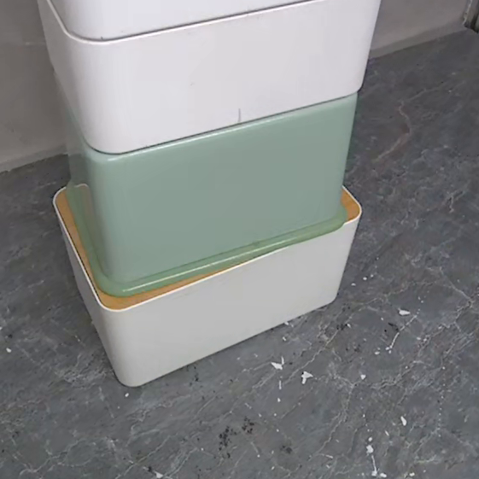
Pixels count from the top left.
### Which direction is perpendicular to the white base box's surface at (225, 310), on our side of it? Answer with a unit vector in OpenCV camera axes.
x=0.47, y=0.63, z=-0.61

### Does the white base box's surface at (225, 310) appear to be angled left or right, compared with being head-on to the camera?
Right

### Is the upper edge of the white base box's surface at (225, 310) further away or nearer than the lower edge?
Nearer

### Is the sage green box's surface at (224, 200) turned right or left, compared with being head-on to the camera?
Right

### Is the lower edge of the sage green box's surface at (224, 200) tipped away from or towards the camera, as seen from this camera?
Away from the camera

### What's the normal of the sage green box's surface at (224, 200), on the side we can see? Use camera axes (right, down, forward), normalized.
x=0.42, y=0.63, z=-0.66

